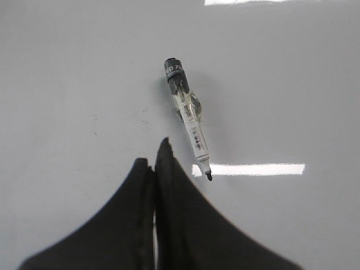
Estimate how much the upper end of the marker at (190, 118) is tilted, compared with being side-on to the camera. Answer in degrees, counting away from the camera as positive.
7
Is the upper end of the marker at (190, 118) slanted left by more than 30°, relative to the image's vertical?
No.
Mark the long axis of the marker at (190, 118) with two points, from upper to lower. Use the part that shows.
(170, 58) and (210, 180)
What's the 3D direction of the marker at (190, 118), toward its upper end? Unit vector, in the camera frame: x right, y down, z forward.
(-0.30, -0.95, 0.07)
